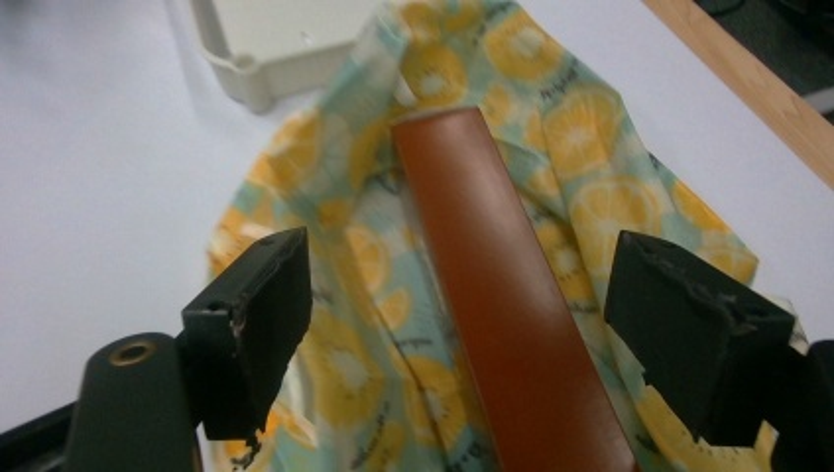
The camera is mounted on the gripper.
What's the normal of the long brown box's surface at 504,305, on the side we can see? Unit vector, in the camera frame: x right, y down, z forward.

(0.05, -0.44, -0.90)

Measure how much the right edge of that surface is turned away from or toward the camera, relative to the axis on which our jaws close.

Away by 2 degrees.

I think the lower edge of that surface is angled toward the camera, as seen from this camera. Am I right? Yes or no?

Yes.

